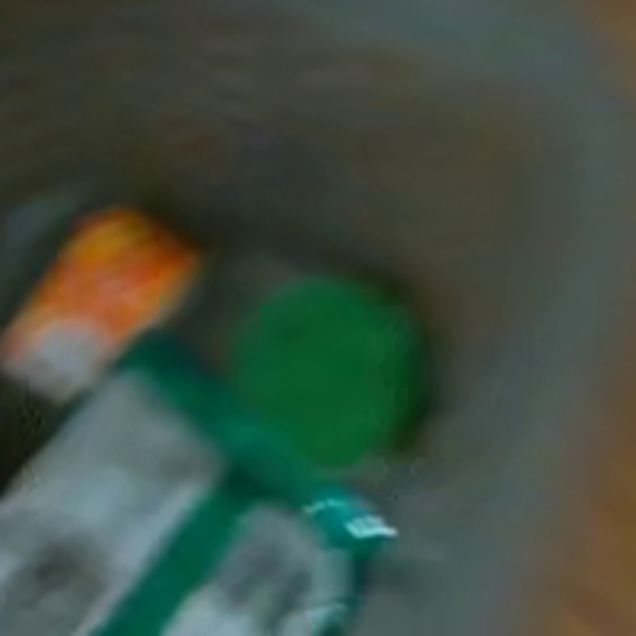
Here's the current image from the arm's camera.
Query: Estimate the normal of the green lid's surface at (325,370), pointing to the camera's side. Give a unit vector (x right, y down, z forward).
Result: [-0.26, -0.08, -0.96]
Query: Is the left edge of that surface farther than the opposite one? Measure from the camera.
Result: Yes.
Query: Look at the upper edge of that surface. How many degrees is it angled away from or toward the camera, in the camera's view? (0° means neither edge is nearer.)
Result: Away from the camera by 2°.
